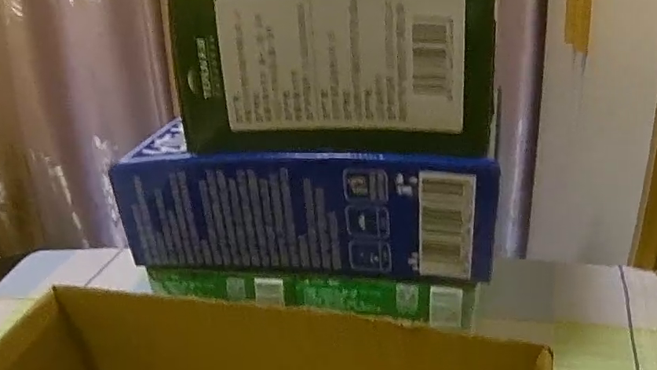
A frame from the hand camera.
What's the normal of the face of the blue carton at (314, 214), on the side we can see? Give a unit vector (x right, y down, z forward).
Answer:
(-0.26, 0.39, -0.89)
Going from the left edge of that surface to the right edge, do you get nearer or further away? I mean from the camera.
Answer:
nearer
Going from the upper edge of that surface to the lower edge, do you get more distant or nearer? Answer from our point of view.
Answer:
more distant
